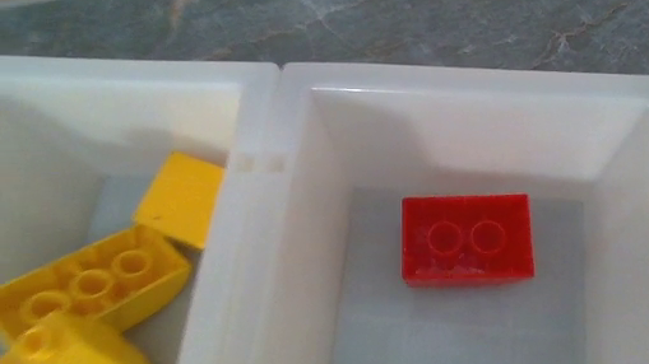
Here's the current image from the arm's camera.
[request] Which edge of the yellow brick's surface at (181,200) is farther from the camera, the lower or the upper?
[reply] Upper
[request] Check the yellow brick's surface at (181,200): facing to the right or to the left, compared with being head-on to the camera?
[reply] Left
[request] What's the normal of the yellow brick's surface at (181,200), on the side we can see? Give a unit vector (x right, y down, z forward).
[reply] (-0.26, -0.38, -0.89)
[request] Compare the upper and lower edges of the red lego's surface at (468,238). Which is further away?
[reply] Upper
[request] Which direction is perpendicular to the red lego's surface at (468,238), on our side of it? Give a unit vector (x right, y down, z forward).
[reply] (-0.28, -0.36, -0.89)
